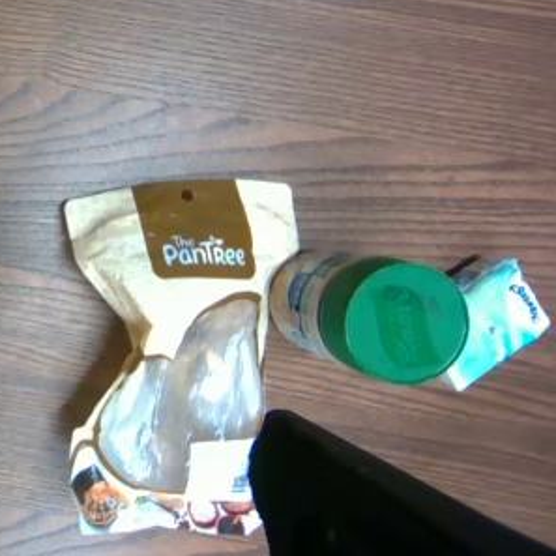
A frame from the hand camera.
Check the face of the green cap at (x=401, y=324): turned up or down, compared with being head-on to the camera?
Down

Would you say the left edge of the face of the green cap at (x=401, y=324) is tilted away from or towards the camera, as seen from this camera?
Towards

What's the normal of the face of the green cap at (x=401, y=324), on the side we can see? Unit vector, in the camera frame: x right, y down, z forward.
[0.44, 0.11, -0.89]

